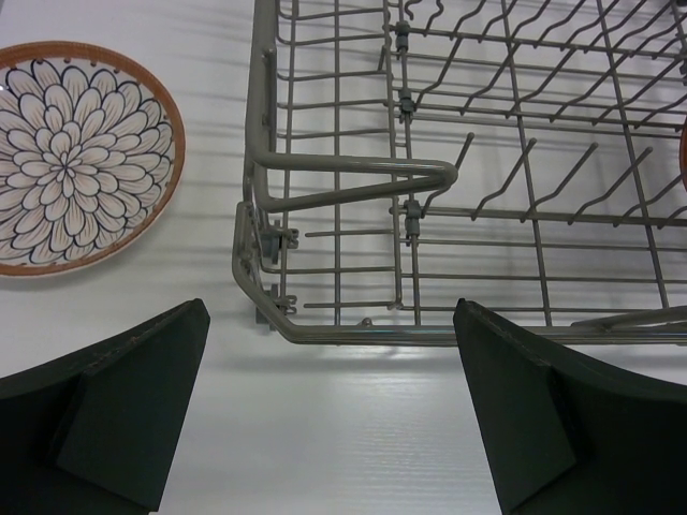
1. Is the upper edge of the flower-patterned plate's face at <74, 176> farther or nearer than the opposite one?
farther
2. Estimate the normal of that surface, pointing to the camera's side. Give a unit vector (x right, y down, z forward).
x=0.10, y=-0.29, z=-0.95
